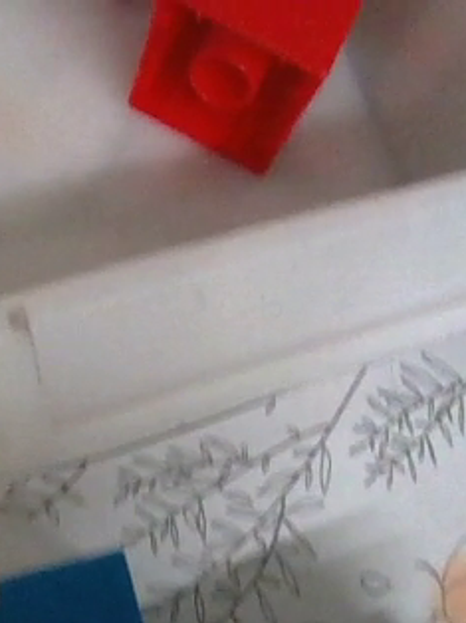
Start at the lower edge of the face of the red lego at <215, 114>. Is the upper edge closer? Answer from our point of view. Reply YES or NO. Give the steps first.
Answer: Normal (right, down, forward): [-0.26, 0.79, -0.56]
Result: YES
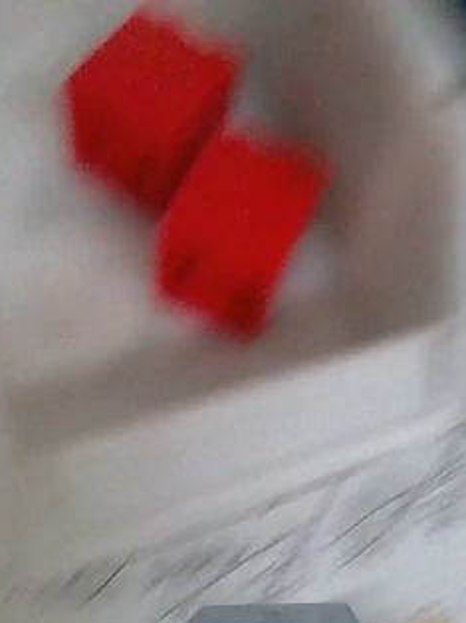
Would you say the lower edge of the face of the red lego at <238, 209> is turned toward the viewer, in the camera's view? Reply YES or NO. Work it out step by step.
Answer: Normal (right, down, forward): [0.10, -0.44, -0.89]
Result: YES
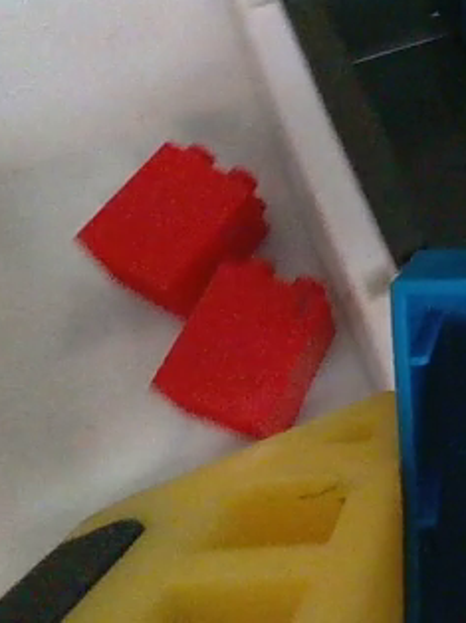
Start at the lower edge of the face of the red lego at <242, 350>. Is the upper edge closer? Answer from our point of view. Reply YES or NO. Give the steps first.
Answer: Normal (right, down, forward): [-0.21, -0.29, -0.93]
Result: NO
